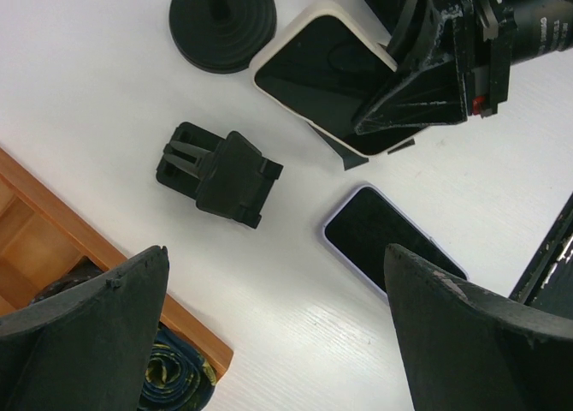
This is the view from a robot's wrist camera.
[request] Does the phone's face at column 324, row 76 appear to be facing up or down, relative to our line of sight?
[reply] Down.
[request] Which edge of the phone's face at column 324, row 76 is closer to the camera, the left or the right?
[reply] Left.
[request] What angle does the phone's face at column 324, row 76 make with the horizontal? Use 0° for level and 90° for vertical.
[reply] 61°.
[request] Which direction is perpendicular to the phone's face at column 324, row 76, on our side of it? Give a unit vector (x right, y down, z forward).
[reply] [0.10, 0.86, -0.50]
